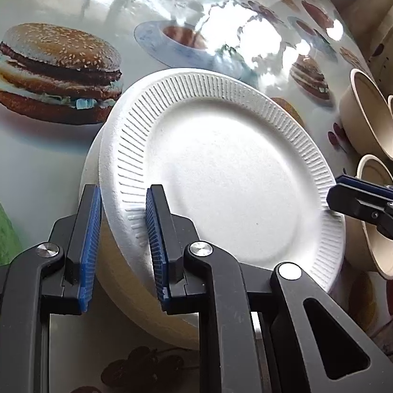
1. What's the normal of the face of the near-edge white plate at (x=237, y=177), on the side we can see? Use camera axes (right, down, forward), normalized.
x=0.51, y=-0.33, z=-0.79
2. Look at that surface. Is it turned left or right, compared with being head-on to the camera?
right
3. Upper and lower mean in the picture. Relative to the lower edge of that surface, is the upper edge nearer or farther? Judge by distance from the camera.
farther
